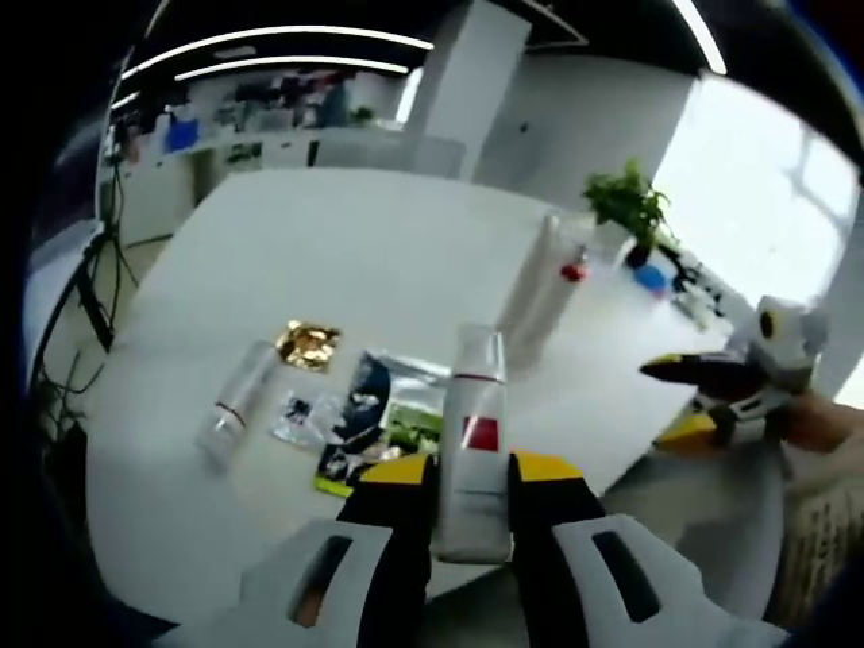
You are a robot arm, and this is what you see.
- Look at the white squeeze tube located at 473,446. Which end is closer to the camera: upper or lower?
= lower
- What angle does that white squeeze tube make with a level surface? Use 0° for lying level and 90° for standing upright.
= 7 deg
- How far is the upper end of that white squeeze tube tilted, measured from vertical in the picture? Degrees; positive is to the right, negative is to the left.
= 2
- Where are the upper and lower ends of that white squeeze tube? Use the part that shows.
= 476,326 and 468,563
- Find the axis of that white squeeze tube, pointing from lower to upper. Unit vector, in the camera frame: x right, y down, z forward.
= [0.12, -0.71, 0.69]
